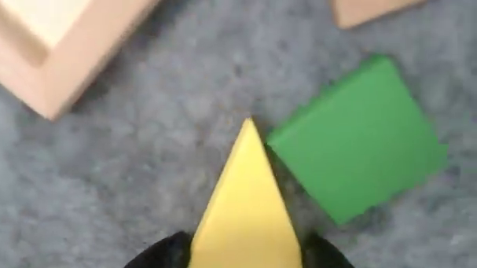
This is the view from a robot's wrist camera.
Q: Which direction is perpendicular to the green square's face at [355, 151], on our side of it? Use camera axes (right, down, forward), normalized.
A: [0.01, 0.29, -0.96]
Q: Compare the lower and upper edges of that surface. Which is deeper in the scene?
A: the lower edge
